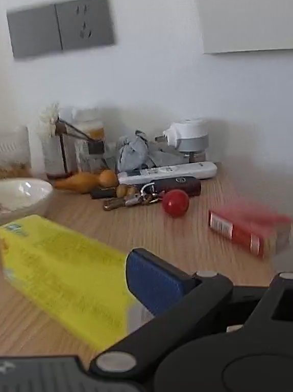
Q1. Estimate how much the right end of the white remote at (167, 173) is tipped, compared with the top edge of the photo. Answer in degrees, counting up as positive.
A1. 6

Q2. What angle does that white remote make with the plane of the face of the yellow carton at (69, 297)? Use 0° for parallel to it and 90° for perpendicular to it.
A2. 52 degrees

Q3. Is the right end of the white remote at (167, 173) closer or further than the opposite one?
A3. further

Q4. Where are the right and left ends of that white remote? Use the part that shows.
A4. (217, 167) and (118, 178)

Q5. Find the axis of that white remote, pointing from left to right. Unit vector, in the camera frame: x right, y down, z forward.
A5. x=0.98, y=-0.10, z=0.15

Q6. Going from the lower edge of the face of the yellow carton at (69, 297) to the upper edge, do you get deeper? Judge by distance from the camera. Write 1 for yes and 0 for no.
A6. 0

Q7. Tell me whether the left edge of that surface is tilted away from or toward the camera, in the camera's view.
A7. away

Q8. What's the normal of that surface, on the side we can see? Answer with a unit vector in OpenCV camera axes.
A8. x=-0.68, y=0.26, z=-0.69

